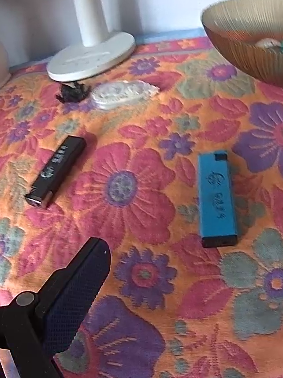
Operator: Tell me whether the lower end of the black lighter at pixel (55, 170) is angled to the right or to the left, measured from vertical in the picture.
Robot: To the left.
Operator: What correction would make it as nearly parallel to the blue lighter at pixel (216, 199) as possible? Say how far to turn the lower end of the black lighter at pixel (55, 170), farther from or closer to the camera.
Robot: Turn it 11 deg closer to the camera.
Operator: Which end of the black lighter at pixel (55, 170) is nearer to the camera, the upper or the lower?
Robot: The lower end.
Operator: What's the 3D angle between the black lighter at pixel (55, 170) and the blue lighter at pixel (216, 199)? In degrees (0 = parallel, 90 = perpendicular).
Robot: 15 deg.
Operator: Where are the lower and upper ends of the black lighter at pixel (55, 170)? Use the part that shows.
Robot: (32, 207) and (81, 135)
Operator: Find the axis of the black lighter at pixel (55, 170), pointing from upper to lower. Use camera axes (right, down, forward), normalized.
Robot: x=-0.37, y=0.77, z=-0.52
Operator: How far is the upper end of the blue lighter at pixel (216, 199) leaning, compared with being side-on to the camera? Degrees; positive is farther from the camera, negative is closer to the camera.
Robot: 38
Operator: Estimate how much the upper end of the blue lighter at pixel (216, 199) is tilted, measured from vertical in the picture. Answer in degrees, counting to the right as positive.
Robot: -4
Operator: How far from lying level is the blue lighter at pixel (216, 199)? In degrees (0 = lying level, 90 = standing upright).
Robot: 1 deg.
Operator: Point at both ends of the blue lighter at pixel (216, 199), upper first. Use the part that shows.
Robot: (212, 151) and (220, 246)
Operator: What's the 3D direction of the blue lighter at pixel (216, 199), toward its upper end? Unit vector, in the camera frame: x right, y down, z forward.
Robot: x=0.12, y=-0.78, z=0.62
